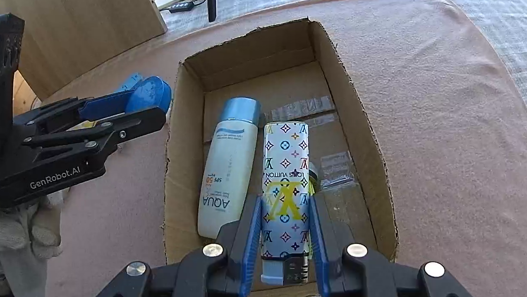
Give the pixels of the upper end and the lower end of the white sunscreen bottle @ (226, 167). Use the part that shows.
(242, 96) and (214, 239)
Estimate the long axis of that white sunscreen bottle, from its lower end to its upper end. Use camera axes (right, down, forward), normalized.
[0.15, -0.92, 0.36]
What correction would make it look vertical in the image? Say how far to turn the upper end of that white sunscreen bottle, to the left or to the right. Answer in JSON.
{"turn": "left", "degrees": 11}
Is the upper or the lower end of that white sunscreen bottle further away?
the upper end
